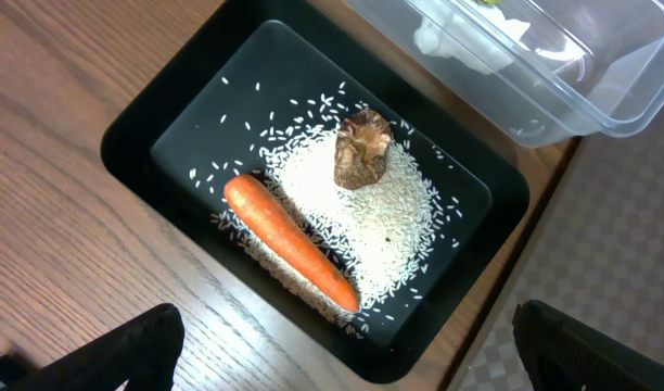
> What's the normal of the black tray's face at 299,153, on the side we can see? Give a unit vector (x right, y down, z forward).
(0.00, -0.09, -1.00)
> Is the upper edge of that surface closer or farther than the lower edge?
Farther
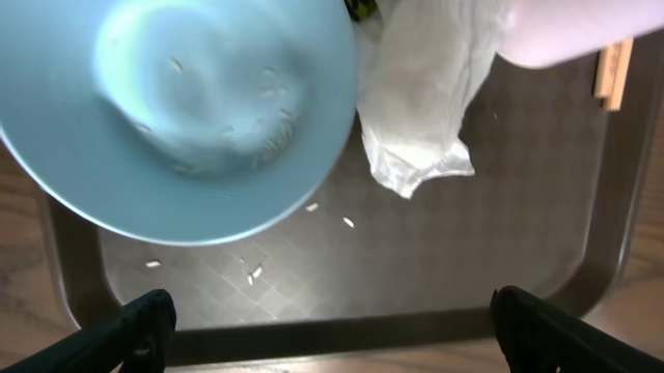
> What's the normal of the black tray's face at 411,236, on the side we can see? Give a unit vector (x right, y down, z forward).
(0.13, 0.21, -0.97)
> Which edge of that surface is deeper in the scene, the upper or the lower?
Lower
